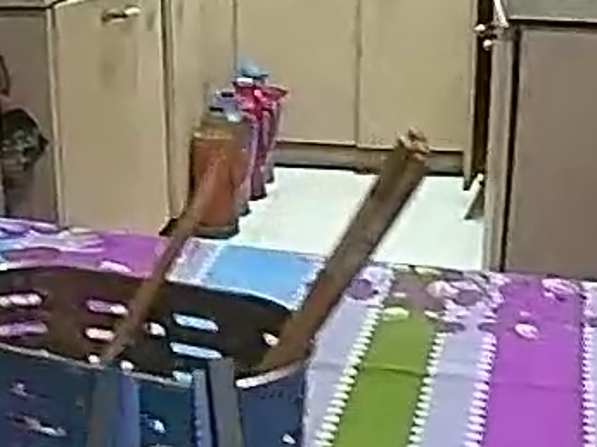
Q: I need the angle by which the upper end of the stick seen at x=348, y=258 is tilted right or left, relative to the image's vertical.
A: right by 33°
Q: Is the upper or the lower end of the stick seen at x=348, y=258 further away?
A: lower
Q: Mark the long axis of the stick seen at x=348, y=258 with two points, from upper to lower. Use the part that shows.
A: x=424, y=140 and x=270, y=374
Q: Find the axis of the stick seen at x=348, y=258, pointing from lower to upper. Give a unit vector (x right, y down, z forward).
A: [0.52, -0.82, -0.24]
